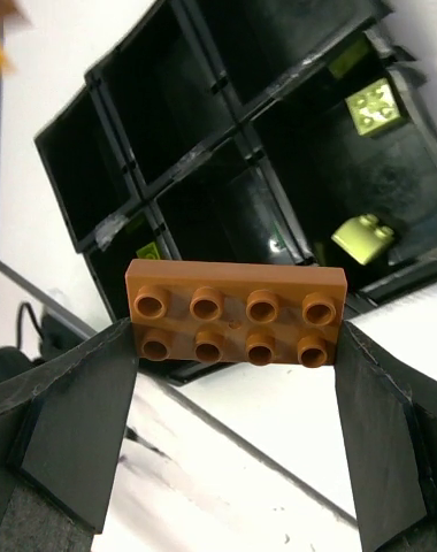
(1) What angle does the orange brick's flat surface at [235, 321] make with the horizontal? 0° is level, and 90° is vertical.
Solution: 36 deg.
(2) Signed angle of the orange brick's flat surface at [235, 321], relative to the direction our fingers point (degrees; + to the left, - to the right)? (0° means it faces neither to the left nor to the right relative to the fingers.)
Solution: 1
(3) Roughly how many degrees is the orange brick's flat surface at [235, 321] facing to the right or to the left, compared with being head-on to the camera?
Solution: Left by 4 deg.
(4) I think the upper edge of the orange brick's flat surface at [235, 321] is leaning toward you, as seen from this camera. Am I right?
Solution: Yes.
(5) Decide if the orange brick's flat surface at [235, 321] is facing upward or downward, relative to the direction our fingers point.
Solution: Up.
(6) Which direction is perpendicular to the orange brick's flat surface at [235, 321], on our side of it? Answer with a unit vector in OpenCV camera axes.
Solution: (-0.09, 0.50, -0.86)
